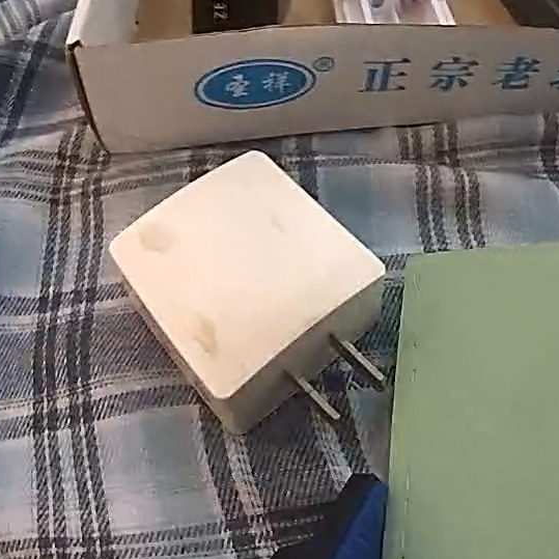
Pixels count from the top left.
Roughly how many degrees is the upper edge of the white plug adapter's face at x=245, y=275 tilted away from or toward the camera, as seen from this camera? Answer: away from the camera by 34°
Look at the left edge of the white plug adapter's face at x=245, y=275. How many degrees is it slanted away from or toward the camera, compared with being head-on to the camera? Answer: away from the camera by 8°
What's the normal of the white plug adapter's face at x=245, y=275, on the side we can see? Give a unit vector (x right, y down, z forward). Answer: [-0.07, -0.54, -0.84]
